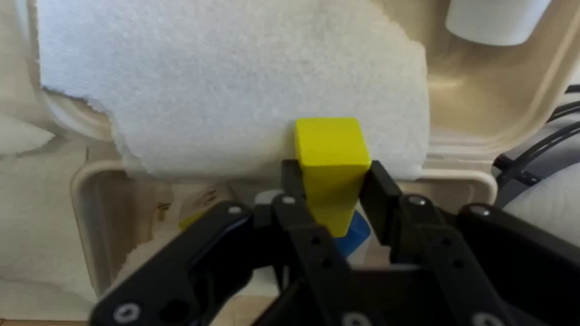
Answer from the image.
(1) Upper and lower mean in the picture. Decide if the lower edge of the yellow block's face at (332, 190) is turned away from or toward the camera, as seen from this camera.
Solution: away from the camera
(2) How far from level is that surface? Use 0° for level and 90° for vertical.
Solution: 17°
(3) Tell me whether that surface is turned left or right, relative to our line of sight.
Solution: right
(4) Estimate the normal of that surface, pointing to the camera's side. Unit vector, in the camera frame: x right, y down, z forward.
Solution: (0.09, 0.73, -0.67)
